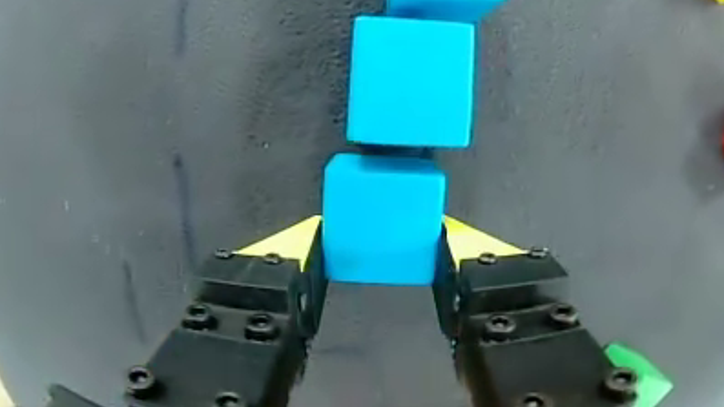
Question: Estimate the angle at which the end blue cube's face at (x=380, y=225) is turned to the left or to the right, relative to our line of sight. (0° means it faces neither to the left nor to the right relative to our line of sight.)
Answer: Left by 2°.

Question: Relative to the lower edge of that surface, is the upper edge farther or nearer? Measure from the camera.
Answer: Nearer.

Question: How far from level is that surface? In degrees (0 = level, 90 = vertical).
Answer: 3°.

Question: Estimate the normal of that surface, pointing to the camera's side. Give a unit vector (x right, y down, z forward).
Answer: x=-0.08, y=0.27, z=-0.96

